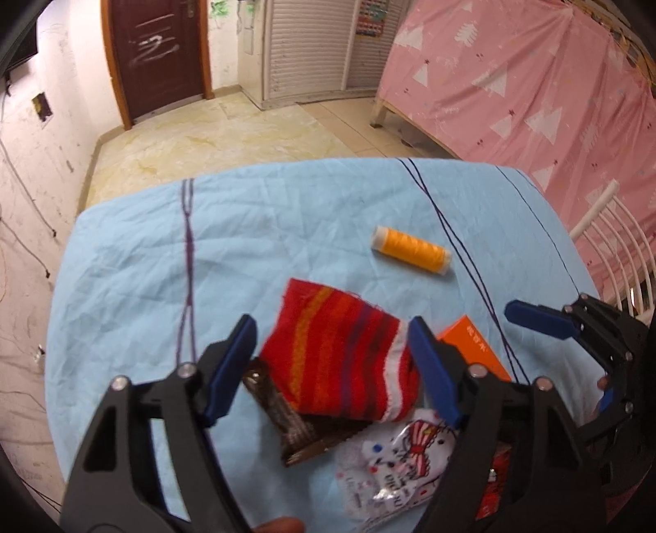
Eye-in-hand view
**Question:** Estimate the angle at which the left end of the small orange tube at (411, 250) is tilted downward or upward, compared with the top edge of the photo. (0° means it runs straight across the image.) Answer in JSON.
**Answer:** {"direction": "up", "degrees": 21}

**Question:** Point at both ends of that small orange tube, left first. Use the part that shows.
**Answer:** (373, 235) and (449, 265)

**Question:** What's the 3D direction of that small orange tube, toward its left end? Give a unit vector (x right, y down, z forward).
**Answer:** [-0.94, -0.34, 0.03]

